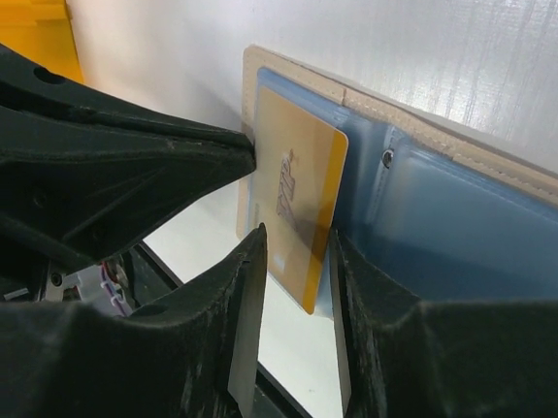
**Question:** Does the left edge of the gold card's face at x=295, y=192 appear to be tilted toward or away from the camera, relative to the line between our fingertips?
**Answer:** away

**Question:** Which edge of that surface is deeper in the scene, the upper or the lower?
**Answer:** lower

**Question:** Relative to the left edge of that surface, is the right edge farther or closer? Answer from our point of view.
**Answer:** closer

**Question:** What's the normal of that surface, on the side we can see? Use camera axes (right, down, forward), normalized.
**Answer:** (-0.82, 0.25, -0.52)

